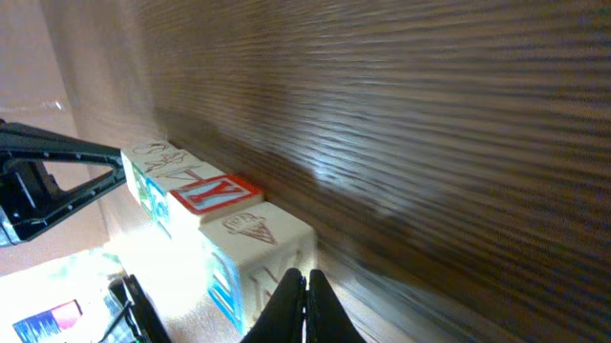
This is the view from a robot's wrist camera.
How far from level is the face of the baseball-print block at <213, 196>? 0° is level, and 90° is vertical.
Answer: 90°
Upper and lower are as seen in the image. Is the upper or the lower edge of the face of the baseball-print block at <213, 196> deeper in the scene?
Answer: upper
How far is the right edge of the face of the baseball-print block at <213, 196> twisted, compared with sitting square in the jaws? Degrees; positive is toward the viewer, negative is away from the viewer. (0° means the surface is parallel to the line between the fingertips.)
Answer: 1
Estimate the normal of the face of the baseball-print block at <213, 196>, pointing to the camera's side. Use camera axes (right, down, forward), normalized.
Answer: x=-0.01, y=-0.94, z=-0.35
